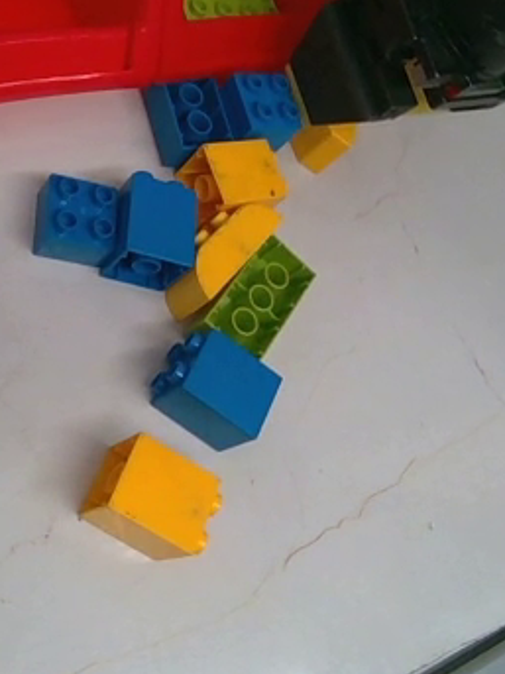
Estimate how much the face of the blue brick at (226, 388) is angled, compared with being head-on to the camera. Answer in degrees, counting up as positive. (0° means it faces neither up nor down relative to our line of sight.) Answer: 15
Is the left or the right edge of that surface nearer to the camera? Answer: the left edge
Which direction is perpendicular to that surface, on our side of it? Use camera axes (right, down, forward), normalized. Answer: x=0.53, y=-0.28, z=-0.80
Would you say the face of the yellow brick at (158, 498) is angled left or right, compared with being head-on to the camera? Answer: right
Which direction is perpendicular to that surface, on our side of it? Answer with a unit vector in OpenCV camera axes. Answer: x=0.50, y=-0.28, z=-0.82
